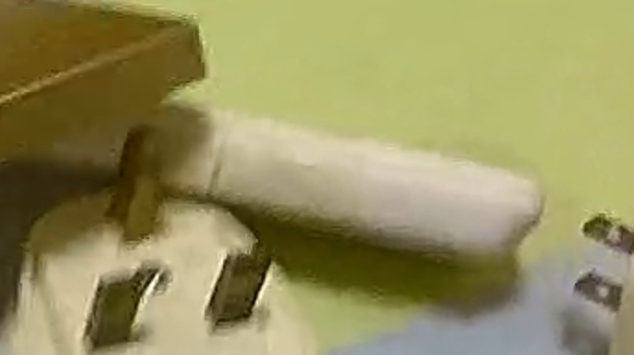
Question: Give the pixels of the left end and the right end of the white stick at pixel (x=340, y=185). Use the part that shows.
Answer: (x=142, y=140) and (x=537, y=229)

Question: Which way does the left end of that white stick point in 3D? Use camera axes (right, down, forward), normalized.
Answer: (-0.96, -0.21, -0.19)

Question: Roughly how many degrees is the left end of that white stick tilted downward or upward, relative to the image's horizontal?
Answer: up by 13 deg

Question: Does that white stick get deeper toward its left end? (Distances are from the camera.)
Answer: nope

